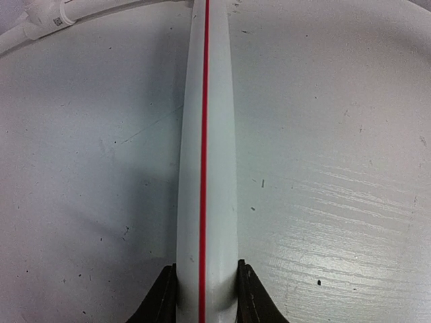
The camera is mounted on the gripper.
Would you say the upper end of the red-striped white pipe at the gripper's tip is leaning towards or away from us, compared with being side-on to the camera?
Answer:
away
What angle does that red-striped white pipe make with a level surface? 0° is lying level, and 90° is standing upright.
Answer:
3°
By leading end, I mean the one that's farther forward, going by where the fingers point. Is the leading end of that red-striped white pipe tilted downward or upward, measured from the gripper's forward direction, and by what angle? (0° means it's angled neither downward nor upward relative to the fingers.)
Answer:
41° up
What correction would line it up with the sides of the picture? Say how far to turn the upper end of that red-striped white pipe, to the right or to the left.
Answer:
turn it 1° left
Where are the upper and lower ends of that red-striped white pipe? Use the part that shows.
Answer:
[211, 0] and [206, 322]
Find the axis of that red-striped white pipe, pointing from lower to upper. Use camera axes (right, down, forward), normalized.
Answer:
x=0.00, y=-0.92, z=0.39
